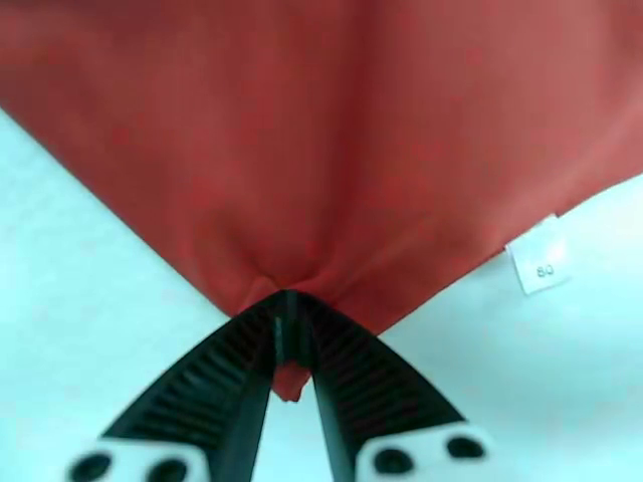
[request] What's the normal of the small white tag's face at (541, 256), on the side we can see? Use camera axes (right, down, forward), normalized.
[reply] [0.01, 0.34, -0.94]
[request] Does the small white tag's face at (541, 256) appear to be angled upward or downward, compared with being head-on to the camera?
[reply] Down.
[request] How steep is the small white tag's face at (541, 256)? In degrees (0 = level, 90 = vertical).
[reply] 3 degrees.
